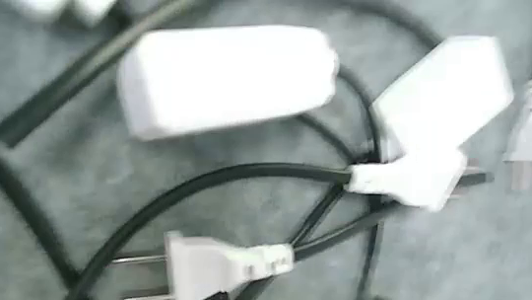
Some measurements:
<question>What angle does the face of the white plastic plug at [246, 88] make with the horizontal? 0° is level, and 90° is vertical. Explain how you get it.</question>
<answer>Normal (right, down, forward): (0.53, -0.02, -0.85)
Up: (0.50, 0.07, -0.86)
Result: 5°</answer>
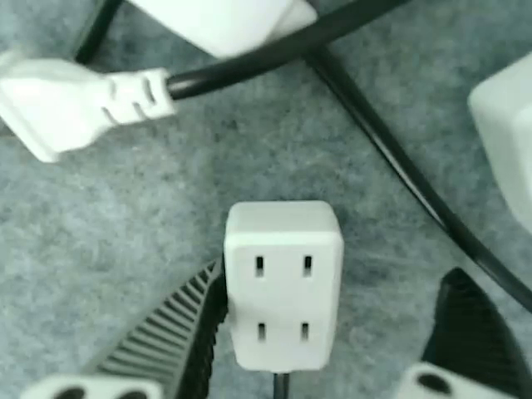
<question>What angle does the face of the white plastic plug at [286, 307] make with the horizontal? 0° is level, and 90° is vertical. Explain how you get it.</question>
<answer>Normal (right, down, forward): (0.00, 0.44, -0.90)
Up: (0.03, 0.41, -0.91)
Result: 3°</answer>
